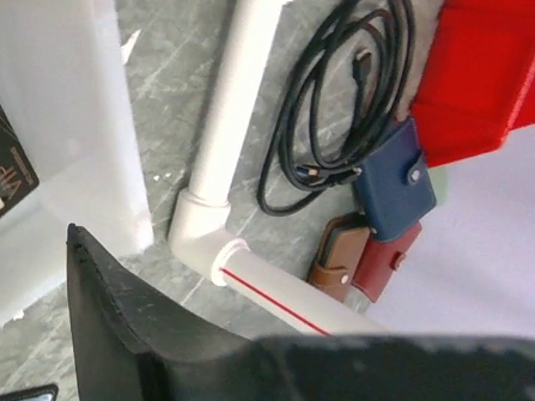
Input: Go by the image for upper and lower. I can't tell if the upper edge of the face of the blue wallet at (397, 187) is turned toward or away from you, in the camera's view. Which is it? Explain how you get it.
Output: Normal (right, down, forward): (0.68, 0.24, -0.69)
Result: toward
